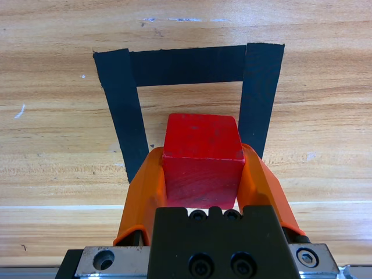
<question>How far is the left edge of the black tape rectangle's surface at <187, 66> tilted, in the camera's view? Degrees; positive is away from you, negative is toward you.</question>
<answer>1</answer>
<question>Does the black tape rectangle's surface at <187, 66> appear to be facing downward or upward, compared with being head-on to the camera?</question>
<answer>Down.</answer>
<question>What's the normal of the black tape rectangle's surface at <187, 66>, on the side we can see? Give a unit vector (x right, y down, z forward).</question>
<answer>x=-0.02, y=0.59, z=-0.81</answer>
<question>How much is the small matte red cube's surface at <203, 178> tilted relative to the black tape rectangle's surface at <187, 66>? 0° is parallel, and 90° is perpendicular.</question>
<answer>1°.</answer>
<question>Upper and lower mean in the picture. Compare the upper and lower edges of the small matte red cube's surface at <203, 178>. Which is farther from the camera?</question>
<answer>Lower.</answer>
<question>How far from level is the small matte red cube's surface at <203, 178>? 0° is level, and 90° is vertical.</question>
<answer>1°.</answer>
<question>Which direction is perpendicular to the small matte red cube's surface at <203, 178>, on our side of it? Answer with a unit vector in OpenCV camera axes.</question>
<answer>x=-0.03, y=0.57, z=-0.82</answer>
